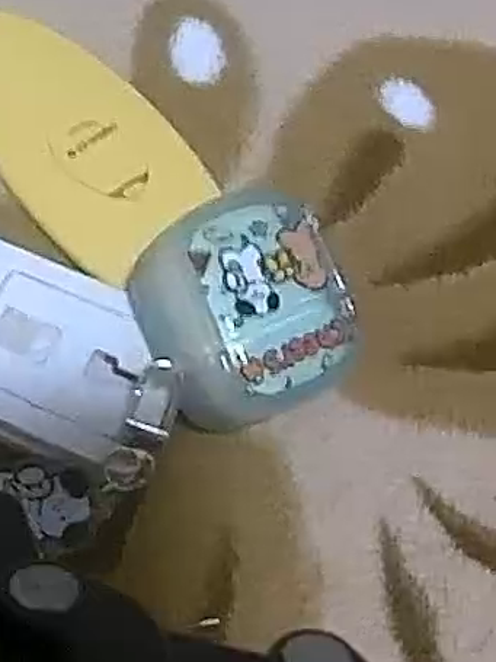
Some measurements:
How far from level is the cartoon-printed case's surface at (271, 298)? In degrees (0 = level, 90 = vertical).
15°
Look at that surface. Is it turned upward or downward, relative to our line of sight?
up
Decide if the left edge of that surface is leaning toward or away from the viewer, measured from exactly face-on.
toward
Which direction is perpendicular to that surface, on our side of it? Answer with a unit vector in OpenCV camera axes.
x=0.44, y=-0.36, z=-0.82
